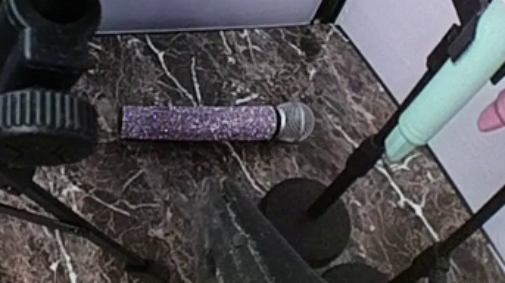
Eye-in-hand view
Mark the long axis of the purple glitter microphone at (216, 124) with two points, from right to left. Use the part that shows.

(314, 122) and (118, 122)

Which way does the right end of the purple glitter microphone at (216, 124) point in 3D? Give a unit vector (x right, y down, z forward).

(0.90, 0.00, 0.43)

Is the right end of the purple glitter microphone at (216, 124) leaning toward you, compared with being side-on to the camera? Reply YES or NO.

NO

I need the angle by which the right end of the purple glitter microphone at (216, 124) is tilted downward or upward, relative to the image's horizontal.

0 deg

